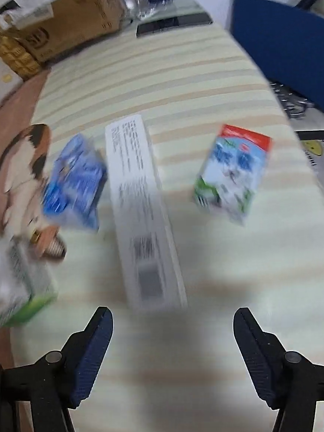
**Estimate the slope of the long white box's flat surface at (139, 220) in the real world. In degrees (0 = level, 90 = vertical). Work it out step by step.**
Normal (right, down, forward): x=-0.17, y=-0.33, z=-0.93
Up: x=-0.27, y=-0.31, z=-0.91
Result: 6 degrees

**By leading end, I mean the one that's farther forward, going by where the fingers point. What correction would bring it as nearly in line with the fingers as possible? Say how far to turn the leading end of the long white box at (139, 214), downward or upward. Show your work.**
Ends: upper (123, 116); lower (158, 313)
Axis, lower to upper (right, down, forward): x=-0.20, y=-0.91, z=0.36
Fingers: x=0.04, y=-0.10, z=0.99
Result: Turn it downward by 63 degrees

